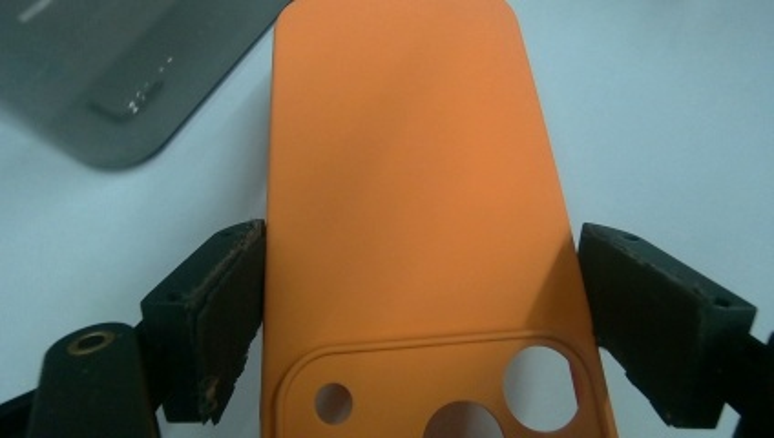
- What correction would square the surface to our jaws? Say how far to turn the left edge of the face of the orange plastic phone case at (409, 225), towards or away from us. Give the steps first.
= Normal (right, down, forward): [0.01, -0.35, -0.94]
Line between the fingertips: [1.00, 0.00, 0.00]
Result: Turn it away from us by 1°.
